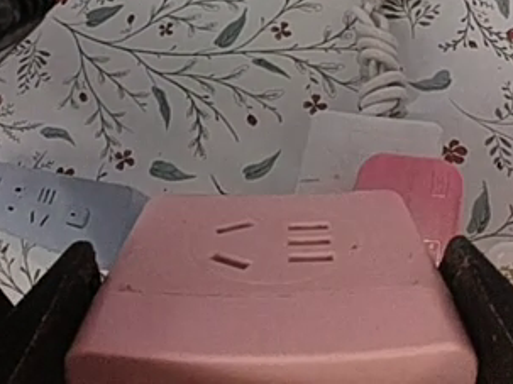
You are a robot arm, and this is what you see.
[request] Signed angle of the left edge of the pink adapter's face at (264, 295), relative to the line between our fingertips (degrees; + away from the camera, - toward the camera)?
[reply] 1
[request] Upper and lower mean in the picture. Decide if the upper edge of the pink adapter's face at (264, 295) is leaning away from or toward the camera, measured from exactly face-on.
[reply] away from the camera
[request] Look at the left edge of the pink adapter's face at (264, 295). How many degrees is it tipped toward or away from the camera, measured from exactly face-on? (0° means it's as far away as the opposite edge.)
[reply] away from the camera by 3°
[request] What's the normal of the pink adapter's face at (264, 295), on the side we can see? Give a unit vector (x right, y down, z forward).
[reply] [-0.04, -0.92, -0.40]
